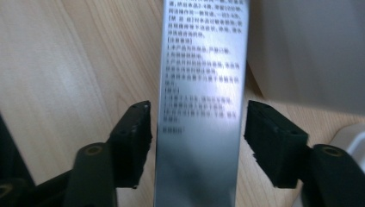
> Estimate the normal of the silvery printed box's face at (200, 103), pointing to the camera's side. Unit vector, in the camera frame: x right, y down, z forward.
[0.01, 0.02, -1.00]
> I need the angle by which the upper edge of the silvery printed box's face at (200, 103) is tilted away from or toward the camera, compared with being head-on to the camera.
1° toward the camera
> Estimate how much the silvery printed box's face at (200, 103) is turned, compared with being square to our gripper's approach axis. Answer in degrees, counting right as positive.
0
